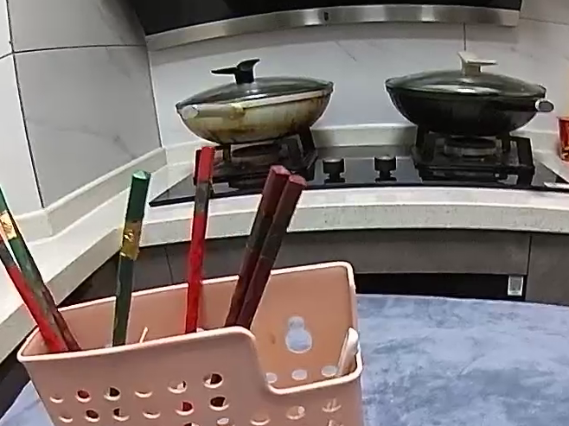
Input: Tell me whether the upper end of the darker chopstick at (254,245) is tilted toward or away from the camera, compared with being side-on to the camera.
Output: Toward
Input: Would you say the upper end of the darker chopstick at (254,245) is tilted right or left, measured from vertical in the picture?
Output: Right
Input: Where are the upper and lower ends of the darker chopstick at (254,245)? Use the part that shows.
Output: (280,165) and (230,326)
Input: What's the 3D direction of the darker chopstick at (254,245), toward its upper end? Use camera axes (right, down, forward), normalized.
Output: x=0.28, y=-0.87, z=-0.41
